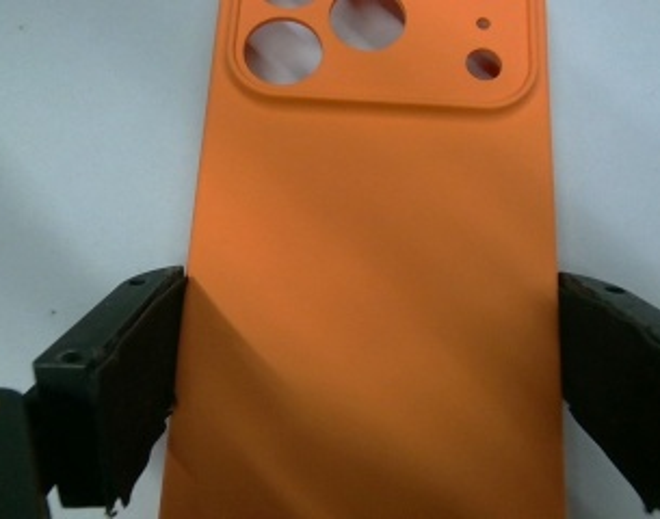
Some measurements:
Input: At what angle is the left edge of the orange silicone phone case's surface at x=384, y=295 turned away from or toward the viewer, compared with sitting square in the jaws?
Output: 1 deg away from the viewer
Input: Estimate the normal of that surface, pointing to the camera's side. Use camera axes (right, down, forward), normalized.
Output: (0.00, -0.18, -0.98)
